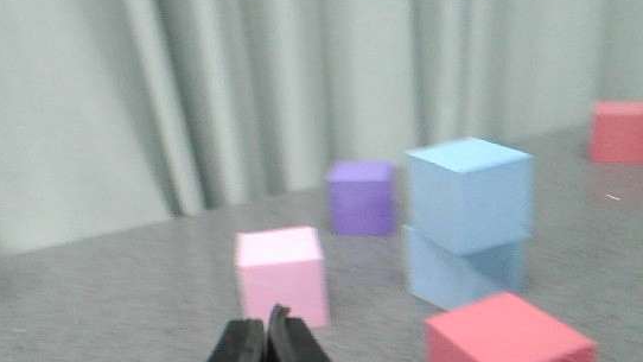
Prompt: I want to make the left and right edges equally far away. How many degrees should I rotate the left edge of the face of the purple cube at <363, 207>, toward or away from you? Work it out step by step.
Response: Normal (right, down, forward): (-0.23, 0.35, -0.91)
Result: Turn it toward me by 11 deg.

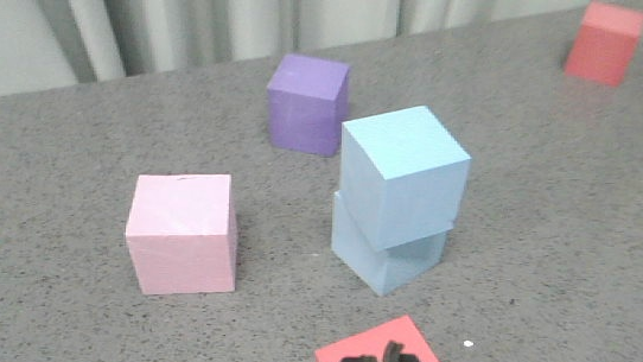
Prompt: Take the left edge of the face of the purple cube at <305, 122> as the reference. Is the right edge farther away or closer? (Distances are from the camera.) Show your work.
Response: Normal (right, down, forward): (-0.26, 0.63, -0.73)
Result: Closer.

